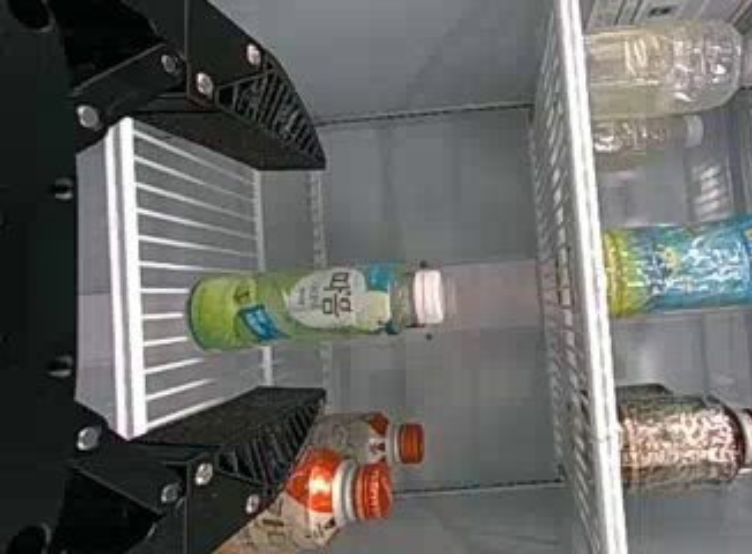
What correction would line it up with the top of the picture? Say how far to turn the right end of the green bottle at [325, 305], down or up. turn it down by 5°
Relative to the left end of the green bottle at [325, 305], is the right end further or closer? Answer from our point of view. closer
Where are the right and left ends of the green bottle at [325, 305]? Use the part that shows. [444, 294] and [187, 317]
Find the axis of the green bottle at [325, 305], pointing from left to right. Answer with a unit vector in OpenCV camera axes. x=0.98, y=-0.09, z=-0.19
